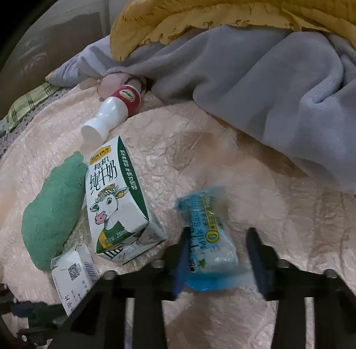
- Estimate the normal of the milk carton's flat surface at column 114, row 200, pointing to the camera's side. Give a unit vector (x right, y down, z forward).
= (-0.24, -0.62, -0.75)
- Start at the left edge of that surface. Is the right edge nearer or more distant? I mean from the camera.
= Nearer.
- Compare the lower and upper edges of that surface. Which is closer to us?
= The lower edge.
